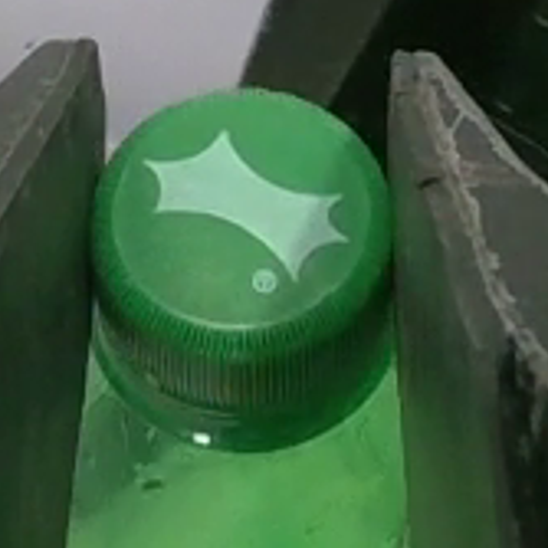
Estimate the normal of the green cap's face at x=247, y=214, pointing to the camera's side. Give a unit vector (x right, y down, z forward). (0.05, -0.35, -0.93)
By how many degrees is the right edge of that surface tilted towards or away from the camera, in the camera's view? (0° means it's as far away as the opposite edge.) 2 deg away
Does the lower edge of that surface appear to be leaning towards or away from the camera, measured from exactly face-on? Towards
